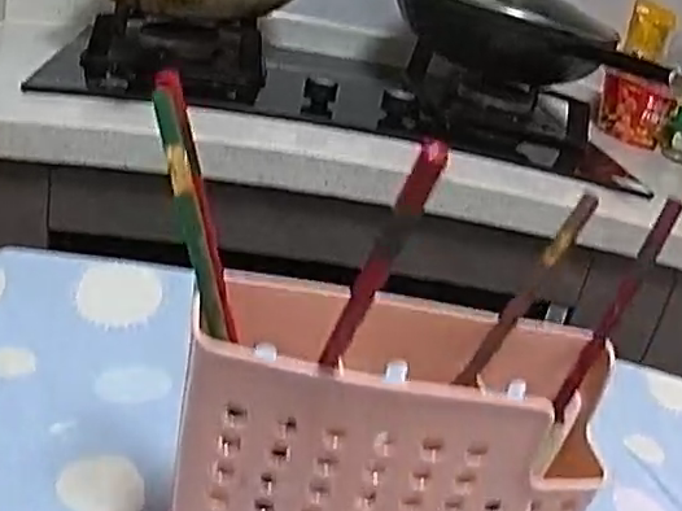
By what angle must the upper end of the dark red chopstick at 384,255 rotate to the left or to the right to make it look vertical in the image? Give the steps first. Ends: upper 442,142; lower 324,368
Result: turn it left by 28°
